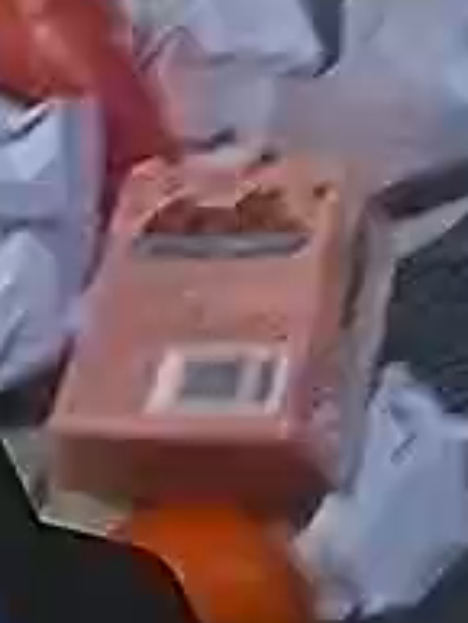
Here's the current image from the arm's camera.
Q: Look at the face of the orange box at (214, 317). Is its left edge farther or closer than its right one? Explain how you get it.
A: Normal (right, down, forward): x=-0.19, y=-0.62, z=-0.76
Result: Farther
